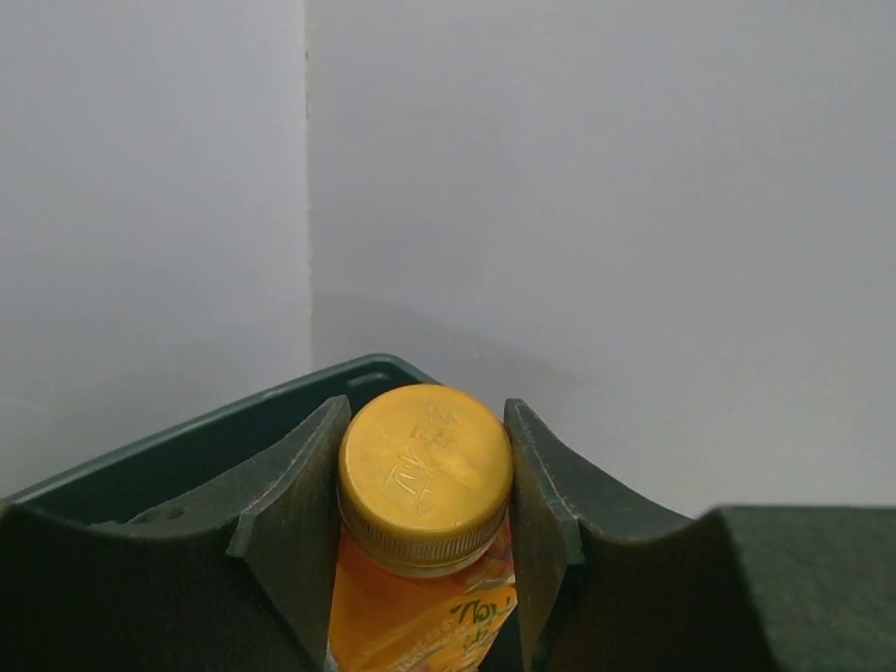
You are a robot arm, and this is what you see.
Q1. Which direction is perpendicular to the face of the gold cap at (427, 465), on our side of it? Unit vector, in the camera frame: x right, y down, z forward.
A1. [0.10, -0.69, -0.71]

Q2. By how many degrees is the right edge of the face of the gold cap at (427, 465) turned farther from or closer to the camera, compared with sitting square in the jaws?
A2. Farther by 6 degrees.

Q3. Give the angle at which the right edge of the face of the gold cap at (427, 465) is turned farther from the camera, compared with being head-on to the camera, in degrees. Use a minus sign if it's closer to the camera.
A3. 4

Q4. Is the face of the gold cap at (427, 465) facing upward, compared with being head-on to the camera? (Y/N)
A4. Y

